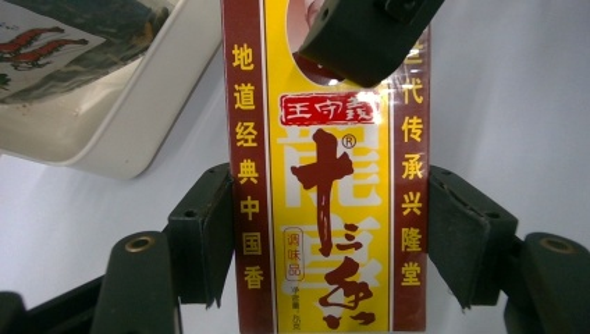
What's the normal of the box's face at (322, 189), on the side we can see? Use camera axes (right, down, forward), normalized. [-0.03, 0.08, -1.00]
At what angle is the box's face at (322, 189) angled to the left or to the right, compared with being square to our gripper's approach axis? To the left by 2 degrees
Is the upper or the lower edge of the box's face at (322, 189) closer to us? The upper edge
